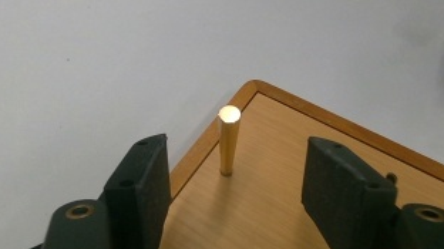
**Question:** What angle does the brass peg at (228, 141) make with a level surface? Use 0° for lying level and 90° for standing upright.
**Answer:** 86 degrees

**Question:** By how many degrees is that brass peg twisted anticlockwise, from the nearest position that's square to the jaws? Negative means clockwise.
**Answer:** -1

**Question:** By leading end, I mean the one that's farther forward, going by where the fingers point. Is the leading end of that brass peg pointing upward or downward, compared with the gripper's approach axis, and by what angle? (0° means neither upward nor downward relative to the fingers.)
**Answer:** Down by 51 degrees

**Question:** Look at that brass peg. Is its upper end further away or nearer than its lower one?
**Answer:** Nearer

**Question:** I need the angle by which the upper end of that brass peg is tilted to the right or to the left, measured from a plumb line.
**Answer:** Left by 3 degrees

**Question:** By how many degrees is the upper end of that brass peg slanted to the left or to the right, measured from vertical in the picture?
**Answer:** Right by 4 degrees

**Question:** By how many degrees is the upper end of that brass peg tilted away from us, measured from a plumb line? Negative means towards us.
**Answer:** 1

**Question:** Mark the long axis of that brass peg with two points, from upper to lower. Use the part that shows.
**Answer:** (230, 105) and (225, 175)

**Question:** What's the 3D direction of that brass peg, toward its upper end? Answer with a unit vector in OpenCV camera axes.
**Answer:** [0.03, -0.66, -0.75]

